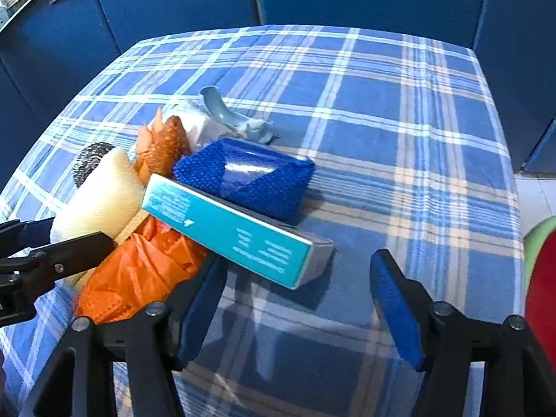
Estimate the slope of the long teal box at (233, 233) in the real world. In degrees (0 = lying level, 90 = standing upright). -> 1°
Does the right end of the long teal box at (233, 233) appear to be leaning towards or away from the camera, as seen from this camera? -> Towards the camera
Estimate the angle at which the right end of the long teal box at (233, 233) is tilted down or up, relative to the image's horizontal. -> 26° down
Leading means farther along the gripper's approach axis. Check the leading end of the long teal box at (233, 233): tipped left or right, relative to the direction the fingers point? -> Left
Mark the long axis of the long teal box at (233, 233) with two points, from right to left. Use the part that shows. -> (323, 274) and (146, 187)
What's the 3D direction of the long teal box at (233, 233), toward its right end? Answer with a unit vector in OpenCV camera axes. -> (0.87, 0.34, -0.36)
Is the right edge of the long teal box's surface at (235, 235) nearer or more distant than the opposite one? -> Nearer
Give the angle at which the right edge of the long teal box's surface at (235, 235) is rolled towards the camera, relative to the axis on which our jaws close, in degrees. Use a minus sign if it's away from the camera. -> 16
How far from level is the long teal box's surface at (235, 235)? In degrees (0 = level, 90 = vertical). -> 24°
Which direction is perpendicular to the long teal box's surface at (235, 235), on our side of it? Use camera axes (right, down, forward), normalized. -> (-0.33, -0.14, -0.93)
